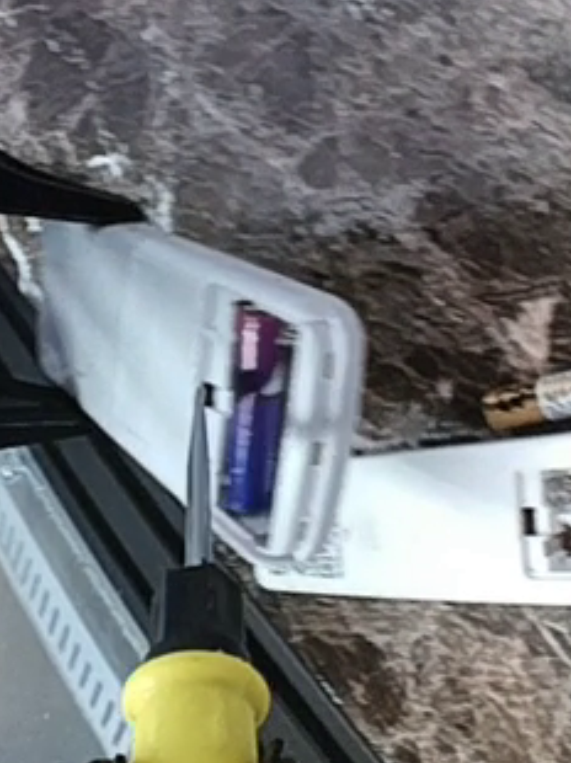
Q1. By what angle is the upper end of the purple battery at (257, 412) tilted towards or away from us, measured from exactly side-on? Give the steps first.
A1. Ends: upper (268, 307); lower (246, 516)
Axis, lower to upper (right, down, forward): [0.10, -0.95, -0.29]
Result: towards by 19°

